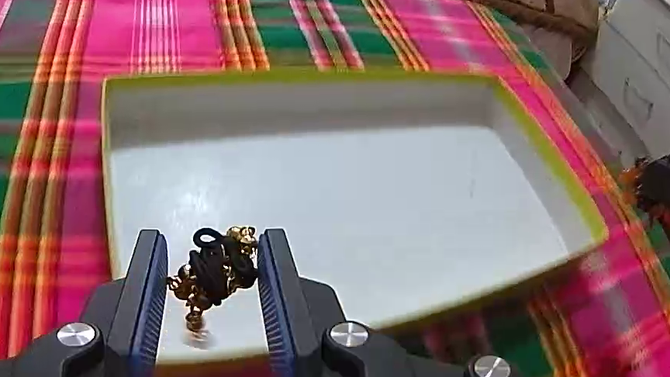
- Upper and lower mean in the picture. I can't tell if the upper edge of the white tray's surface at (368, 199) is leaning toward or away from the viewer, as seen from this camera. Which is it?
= away
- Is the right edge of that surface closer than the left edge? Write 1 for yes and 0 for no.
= 0
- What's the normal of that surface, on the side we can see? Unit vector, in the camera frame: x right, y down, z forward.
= [0.32, -0.60, -0.73]
